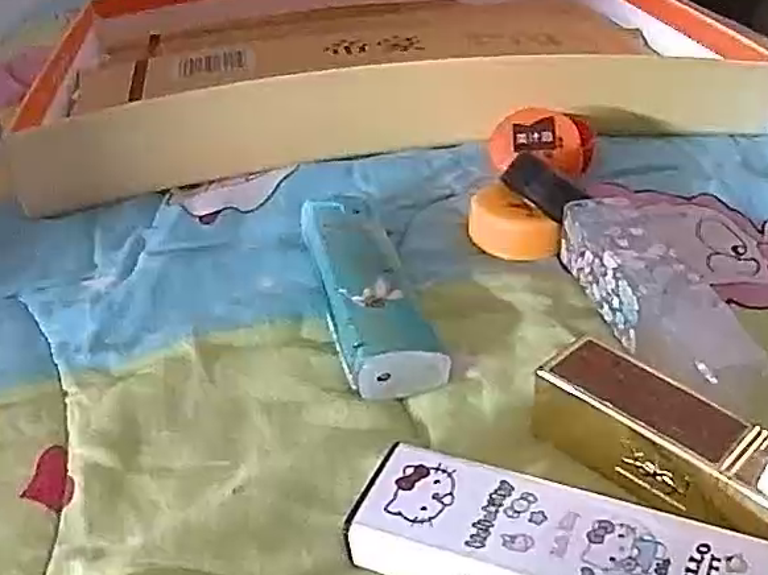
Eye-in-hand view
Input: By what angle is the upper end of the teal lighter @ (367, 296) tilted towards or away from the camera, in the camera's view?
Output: 54 deg away from the camera.
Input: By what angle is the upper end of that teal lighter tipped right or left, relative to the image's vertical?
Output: 22 deg left.
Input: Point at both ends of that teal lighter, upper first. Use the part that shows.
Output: (325, 192) and (410, 401)
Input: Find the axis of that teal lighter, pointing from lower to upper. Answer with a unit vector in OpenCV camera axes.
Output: x=-0.25, y=-0.55, z=0.80
